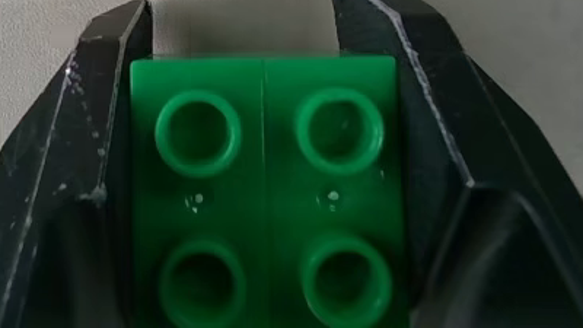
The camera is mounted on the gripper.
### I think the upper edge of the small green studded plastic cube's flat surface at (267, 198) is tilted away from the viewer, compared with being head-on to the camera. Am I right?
no

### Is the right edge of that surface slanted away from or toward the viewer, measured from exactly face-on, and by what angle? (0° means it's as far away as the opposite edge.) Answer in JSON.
{"direction": "away", "degrees": 6}

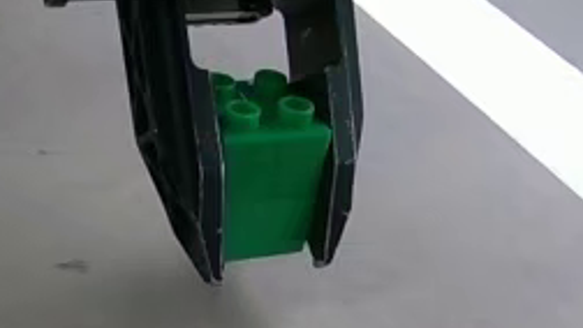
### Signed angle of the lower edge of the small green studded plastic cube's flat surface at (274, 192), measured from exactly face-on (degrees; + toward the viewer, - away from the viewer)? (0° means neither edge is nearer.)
-26

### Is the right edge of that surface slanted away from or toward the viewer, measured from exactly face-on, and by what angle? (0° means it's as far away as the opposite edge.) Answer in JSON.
{"direction": "away", "degrees": 17}

